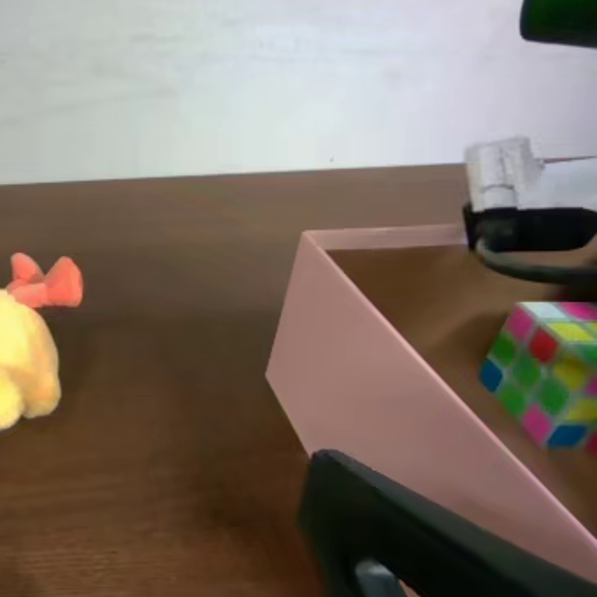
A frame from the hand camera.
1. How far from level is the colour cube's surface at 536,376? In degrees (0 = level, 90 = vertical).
89°.
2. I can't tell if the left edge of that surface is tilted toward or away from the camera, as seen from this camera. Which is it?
Away from the camera.
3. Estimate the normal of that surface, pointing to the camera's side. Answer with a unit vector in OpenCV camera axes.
[-0.92, 0.05, -0.40]
